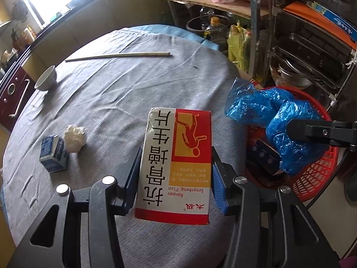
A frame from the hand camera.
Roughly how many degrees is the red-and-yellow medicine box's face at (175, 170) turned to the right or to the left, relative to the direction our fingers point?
0 degrees
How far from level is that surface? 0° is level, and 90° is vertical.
17 degrees
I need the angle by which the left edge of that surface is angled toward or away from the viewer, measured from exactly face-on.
toward by 2 degrees
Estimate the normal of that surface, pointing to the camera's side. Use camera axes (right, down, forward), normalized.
[0.05, -0.35, -0.93]
